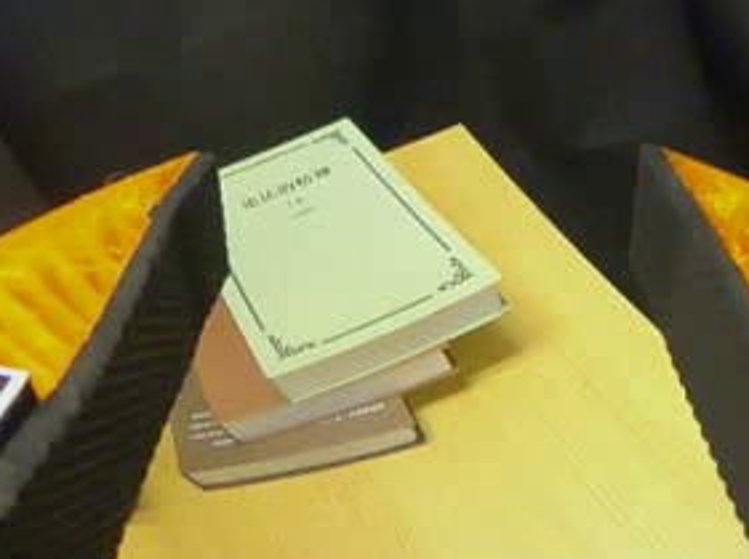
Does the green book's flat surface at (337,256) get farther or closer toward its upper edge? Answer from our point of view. Farther.
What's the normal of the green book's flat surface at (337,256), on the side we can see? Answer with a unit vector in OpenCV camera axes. [-0.31, -0.53, -0.79]
